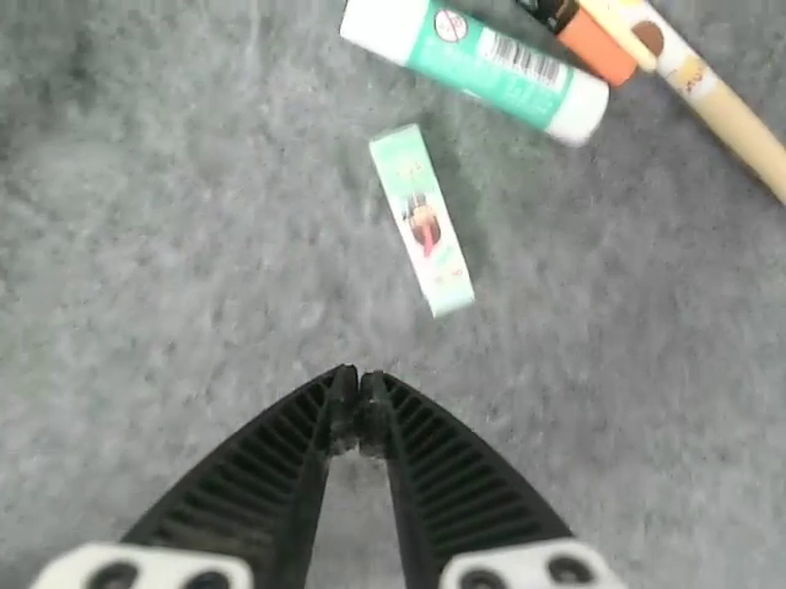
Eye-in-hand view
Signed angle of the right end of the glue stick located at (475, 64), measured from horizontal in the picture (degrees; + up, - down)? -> -23
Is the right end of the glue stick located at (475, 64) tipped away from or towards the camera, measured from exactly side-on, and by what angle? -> Away from the camera by 6 degrees.
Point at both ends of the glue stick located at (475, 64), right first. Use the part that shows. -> (602, 117) and (345, 9)
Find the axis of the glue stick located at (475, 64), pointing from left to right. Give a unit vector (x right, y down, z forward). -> [0.94, 0.33, 0.12]
